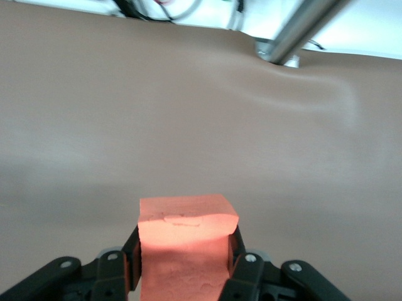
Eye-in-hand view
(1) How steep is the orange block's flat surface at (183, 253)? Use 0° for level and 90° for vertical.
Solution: 7°
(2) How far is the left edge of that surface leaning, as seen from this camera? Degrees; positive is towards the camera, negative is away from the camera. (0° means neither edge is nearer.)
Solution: 4
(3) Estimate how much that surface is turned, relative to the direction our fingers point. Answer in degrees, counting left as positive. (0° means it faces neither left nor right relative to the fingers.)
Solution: -8
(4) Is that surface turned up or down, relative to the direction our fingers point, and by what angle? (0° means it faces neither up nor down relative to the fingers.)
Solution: up by 2°
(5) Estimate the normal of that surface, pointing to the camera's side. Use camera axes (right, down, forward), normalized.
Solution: [0.12, 0.04, -0.99]
